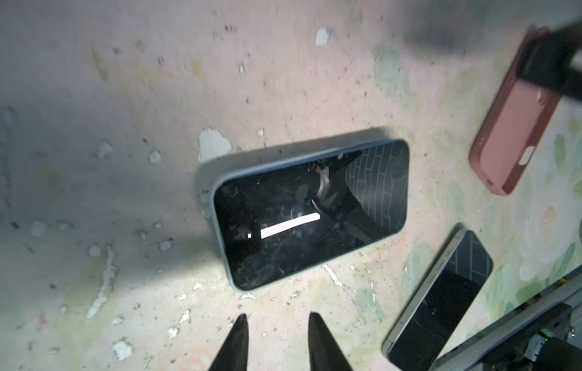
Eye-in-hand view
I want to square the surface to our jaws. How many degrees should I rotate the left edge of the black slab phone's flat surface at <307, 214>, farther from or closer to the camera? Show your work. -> Normal (right, down, forward): [0.41, 0.10, -0.91]
Line between the fingertips: [1.00, 0.00, 0.08]
Result: turn it 20° farther from the camera
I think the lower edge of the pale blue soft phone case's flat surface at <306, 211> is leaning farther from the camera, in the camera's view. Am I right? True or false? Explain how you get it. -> Normal (right, down, forward): [0.41, 0.10, -0.91]
Result: true
